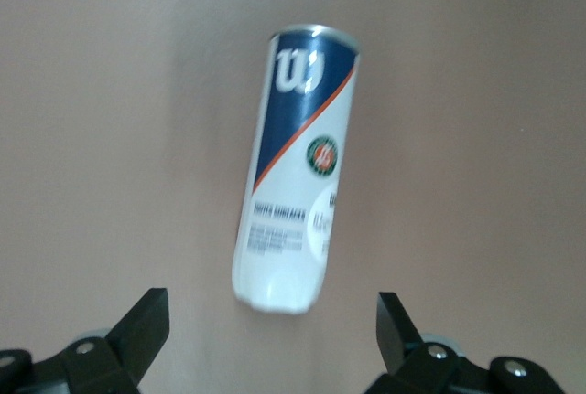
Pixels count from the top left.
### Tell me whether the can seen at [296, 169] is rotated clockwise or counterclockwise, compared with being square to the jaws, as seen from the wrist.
clockwise

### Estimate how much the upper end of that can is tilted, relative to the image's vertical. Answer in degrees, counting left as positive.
-9

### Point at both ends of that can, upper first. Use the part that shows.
[318, 24] and [274, 312]

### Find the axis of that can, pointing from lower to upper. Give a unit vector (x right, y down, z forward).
[0.15, -0.99, -0.04]

